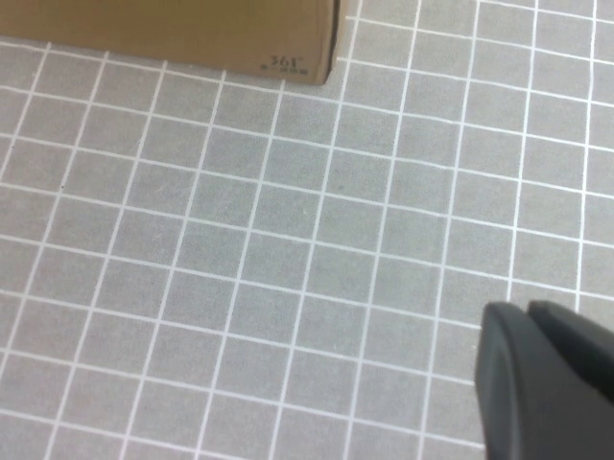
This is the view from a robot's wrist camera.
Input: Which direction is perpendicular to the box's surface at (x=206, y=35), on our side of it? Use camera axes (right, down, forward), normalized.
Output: (-0.15, 0.96, -0.24)
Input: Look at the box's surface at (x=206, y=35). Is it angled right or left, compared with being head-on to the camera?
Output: left
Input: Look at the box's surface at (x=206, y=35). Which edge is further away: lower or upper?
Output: lower
